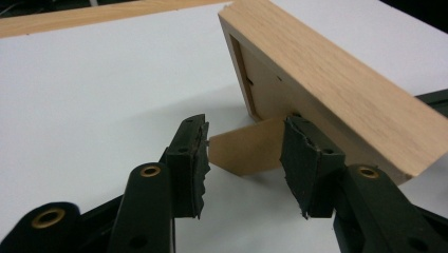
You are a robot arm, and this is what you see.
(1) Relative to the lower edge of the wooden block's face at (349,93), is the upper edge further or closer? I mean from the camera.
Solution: further
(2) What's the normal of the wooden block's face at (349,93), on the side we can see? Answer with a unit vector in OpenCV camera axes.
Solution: x=-0.20, y=-0.44, z=-0.88
